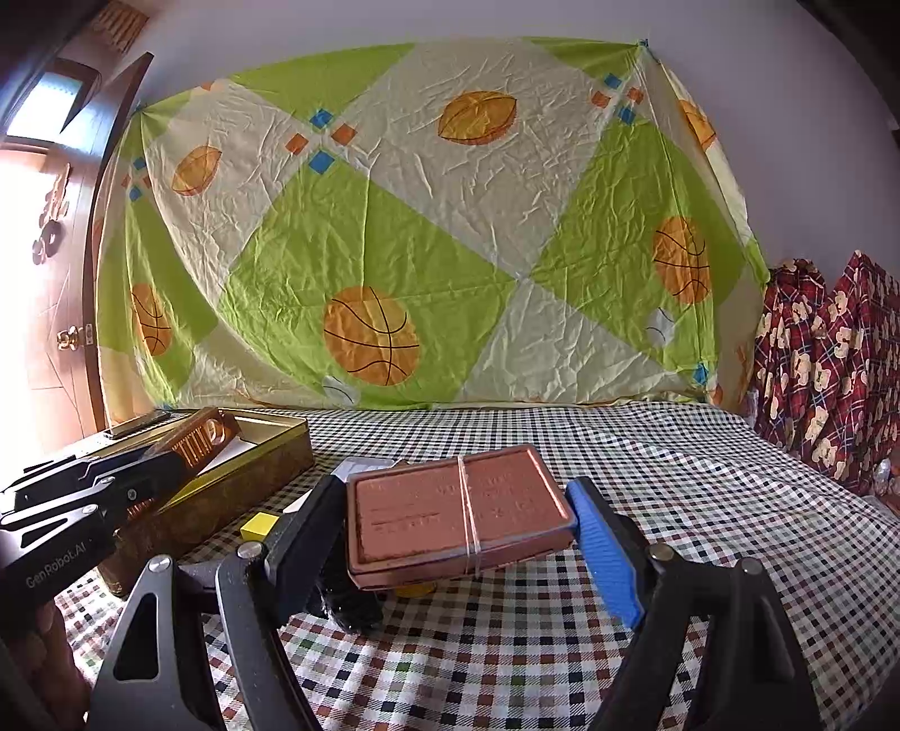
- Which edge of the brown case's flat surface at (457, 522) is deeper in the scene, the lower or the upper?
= The upper edge
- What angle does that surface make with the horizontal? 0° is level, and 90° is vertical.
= 21°
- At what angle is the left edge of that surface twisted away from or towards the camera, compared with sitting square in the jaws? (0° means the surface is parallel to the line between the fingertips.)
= Away from the camera by 2°
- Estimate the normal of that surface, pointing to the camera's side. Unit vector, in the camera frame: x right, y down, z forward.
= x=-0.03, y=-0.86, z=-0.50
